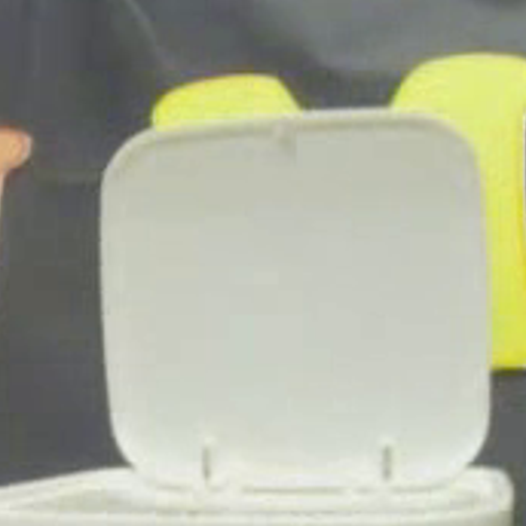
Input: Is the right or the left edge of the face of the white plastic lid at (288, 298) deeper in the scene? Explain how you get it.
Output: Normal (right, down, forward): [-0.26, -0.09, -0.96]
Result: The left edge
